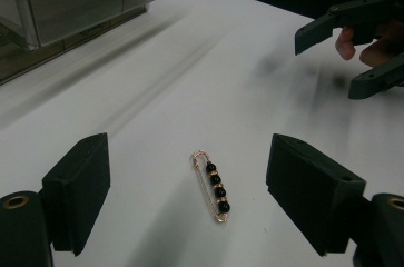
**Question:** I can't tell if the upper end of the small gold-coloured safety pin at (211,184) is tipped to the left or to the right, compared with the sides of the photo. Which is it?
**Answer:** Left

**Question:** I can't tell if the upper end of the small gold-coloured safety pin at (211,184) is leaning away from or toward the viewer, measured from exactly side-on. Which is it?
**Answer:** Away

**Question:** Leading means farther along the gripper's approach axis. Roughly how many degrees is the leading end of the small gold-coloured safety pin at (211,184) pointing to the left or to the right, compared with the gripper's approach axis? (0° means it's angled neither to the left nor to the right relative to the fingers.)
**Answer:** 16 deg left

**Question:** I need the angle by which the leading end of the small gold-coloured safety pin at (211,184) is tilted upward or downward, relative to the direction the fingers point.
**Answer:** 32 deg up

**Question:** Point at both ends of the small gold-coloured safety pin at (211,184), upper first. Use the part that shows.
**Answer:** (198,150) and (226,222)

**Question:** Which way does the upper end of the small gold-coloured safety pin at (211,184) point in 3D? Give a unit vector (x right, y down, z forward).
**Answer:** (-0.32, -0.74, 0.59)

